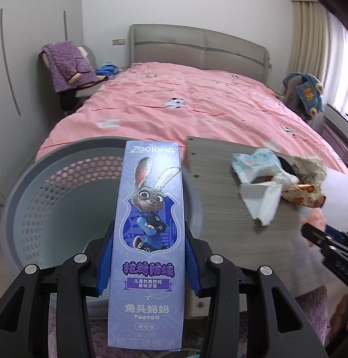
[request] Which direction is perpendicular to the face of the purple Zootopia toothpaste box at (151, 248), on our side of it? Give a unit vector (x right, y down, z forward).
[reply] x=0.14, y=-0.54, z=-0.83
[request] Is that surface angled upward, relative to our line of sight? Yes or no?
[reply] Yes
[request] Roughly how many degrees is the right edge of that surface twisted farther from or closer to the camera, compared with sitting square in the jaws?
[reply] 0°
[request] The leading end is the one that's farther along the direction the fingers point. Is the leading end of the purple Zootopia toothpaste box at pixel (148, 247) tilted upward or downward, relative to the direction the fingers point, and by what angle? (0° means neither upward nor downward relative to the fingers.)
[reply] Upward by 45°
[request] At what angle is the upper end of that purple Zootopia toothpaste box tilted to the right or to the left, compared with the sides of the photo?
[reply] To the right by 2°
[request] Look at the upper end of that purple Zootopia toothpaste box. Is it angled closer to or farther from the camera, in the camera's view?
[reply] Farther from the camera
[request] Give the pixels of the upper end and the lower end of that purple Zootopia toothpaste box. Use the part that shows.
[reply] (151, 141) and (145, 350)
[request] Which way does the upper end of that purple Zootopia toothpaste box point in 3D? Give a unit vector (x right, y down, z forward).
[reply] x=-0.05, y=-0.84, z=0.54
